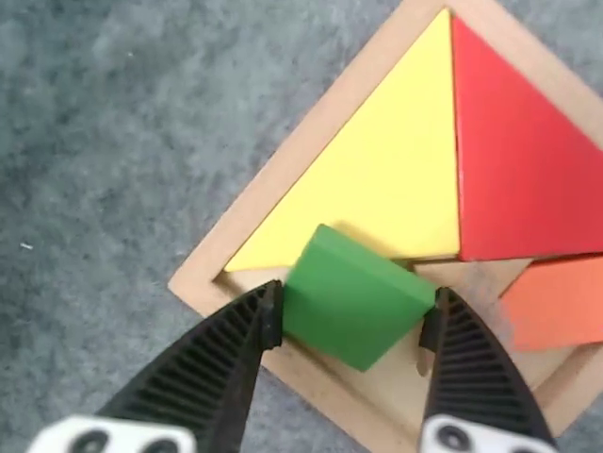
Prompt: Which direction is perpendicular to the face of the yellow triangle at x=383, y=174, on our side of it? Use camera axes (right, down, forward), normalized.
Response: x=-0.01, y=0.13, z=-0.99

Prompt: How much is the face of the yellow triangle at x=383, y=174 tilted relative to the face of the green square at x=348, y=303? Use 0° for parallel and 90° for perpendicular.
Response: 26°.

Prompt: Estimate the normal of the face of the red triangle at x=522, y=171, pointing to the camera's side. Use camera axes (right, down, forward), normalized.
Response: x=0.02, y=0.12, z=-0.99

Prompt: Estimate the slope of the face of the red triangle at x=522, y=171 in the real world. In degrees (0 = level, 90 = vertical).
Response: 1°.

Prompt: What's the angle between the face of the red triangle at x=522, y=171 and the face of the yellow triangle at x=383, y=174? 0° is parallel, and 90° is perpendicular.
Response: 2°.

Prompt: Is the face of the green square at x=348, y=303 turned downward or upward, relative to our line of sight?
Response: Downward.

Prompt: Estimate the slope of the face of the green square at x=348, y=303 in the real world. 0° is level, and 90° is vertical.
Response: 27°.

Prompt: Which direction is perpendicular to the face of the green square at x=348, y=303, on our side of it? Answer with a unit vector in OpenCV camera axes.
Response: x=-0.25, y=0.49, z=-0.84

